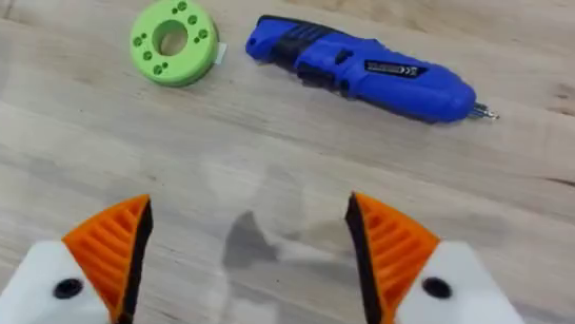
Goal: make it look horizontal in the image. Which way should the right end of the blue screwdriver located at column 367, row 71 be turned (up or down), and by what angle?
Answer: turn it 21 deg up
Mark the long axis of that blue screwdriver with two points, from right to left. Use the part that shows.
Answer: column 496, row 119 and column 251, row 27
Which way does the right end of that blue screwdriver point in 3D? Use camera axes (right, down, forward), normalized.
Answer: x=0.90, y=0.41, z=-0.13
